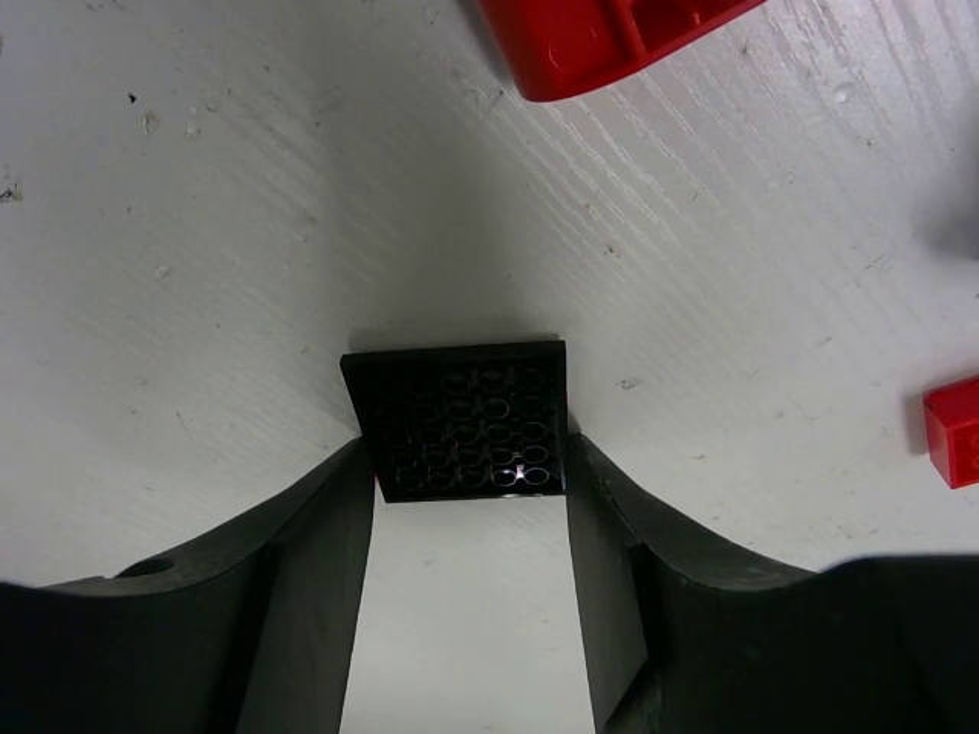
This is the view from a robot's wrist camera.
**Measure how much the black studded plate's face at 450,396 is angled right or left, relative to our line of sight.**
Left by 5°.

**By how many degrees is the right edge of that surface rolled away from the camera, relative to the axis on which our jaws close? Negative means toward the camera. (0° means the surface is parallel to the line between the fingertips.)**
-1

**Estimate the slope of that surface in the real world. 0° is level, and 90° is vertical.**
2°.

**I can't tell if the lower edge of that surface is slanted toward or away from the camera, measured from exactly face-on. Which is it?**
Away from the camera.

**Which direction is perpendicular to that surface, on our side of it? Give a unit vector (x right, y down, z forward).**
x=-0.01, y=0.62, z=-0.79

